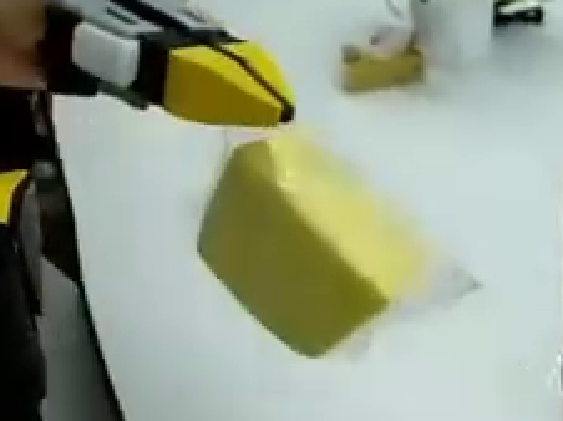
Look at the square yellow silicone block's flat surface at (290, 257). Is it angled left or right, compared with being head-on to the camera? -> Left.
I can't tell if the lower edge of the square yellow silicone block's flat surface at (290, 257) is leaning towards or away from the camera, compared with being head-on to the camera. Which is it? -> Away.
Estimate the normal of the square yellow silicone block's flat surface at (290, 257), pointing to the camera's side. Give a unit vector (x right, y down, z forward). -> x=-0.67, y=0.31, z=-0.68
